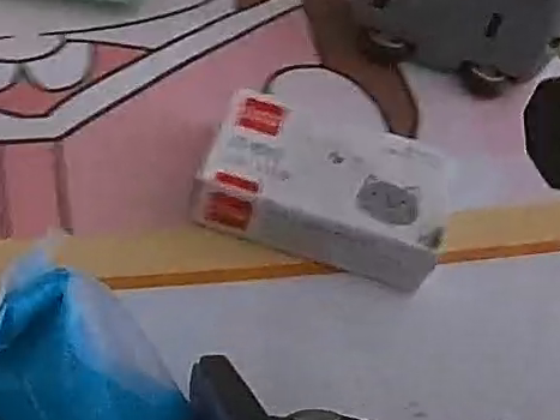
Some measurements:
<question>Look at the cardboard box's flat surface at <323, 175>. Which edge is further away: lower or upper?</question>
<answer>upper</answer>
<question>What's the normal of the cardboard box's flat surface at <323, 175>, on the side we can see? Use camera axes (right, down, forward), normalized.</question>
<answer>(0.19, -0.57, -0.80)</answer>
